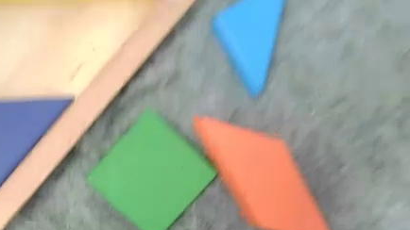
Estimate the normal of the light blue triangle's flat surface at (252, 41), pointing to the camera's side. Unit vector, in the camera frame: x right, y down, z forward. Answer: (0.30, -0.19, -0.94)
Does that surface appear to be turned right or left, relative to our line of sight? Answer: right
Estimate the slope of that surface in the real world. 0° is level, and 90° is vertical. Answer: 3°
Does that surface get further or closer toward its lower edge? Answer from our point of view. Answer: closer
